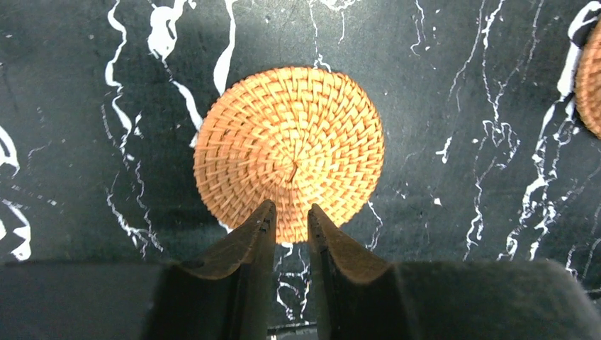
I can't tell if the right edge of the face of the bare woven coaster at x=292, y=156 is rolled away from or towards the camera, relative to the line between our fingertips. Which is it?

away from the camera

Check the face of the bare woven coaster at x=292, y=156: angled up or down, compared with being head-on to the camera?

down

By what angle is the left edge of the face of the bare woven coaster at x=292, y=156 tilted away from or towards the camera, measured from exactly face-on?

12 degrees towards the camera

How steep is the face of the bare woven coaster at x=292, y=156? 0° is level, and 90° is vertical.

2 degrees

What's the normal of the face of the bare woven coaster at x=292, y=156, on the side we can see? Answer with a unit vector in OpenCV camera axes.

x=0.22, y=0.37, z=-0.90

